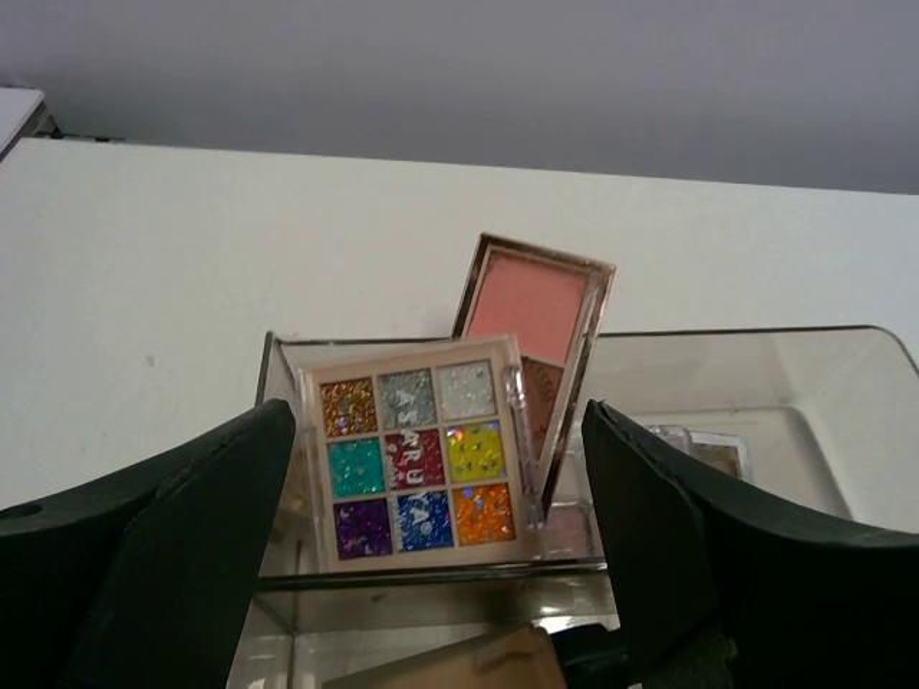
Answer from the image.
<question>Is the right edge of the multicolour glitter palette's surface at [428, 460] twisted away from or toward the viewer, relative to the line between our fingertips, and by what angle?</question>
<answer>5° toward the viewer</answer>
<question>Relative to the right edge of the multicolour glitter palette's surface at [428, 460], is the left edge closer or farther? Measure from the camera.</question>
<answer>farther</answer>
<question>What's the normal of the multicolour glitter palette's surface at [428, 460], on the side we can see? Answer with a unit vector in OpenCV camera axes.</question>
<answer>x=-0.09, y=-0.16, z=-0.98</answer>
